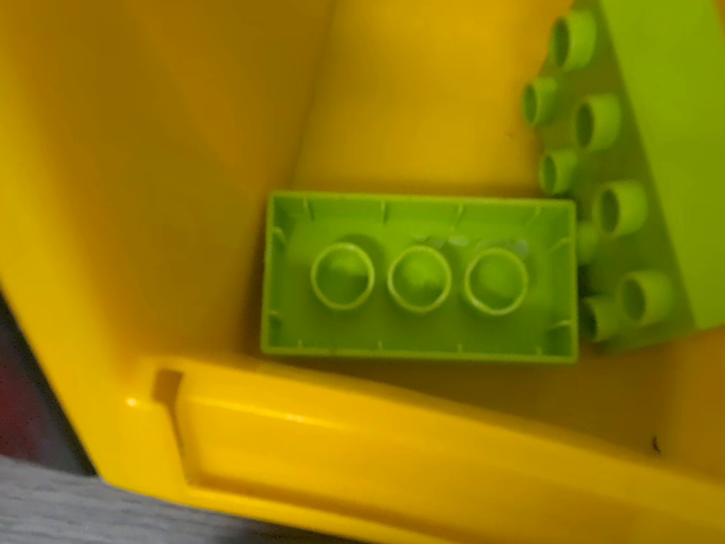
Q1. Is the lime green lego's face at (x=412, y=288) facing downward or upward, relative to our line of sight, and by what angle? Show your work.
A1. Normal (right, down, forward): x=-0.04, y=-0.27, z=-0.96
Result: Up by 13 deg

